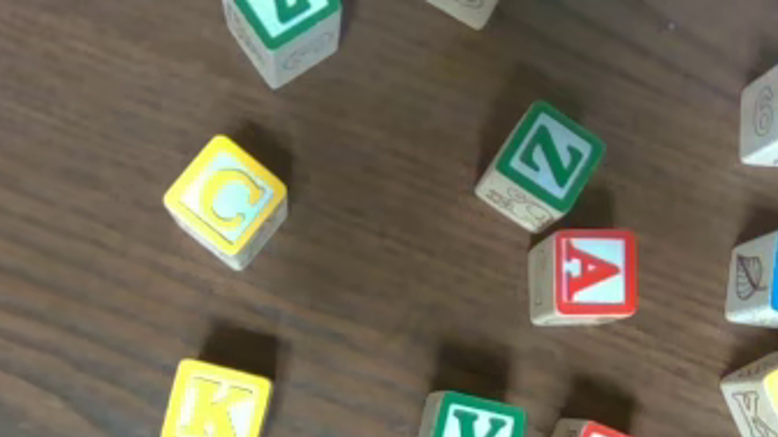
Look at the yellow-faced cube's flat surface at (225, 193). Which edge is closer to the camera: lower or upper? Lower.
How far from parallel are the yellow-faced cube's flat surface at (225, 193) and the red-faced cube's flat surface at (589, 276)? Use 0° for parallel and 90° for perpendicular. 3 deg.
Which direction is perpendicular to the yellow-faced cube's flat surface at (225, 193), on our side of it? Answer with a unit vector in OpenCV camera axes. [0.12, -0.21, -0.97]
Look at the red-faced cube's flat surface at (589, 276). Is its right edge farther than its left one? Yes.
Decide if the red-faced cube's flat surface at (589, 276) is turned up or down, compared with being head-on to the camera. Up.
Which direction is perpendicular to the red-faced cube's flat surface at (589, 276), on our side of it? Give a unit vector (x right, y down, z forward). [0.10, -0.25, -0.96]
